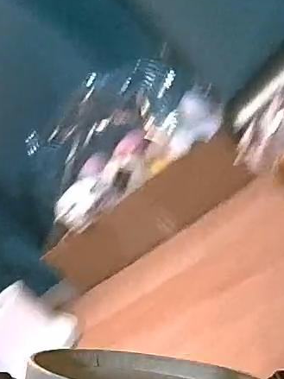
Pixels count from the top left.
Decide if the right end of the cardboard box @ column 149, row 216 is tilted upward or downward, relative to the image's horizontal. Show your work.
Ends: right column 242, row 154; left column 56, row 279
Result: Upward.

